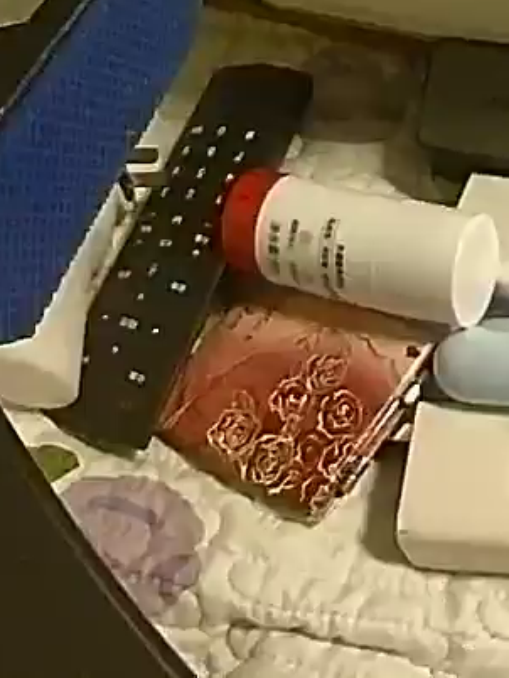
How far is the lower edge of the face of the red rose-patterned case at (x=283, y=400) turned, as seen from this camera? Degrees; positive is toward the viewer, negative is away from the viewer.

30

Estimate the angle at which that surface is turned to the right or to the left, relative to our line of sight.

left by 22°

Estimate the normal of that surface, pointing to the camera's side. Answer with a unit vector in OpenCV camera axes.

x=-0.34, y=-0.53, z=-0.78

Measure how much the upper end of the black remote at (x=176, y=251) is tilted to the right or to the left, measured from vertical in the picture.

right by 23°

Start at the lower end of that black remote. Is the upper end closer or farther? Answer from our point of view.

farther

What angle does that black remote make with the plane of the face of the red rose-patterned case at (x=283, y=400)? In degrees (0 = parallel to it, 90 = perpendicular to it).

5°

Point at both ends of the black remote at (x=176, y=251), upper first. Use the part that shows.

(x=263, y=53) and (x=97, y=447)

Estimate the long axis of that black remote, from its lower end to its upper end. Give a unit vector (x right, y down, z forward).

x=0.32, y=-0.88, z=0.35

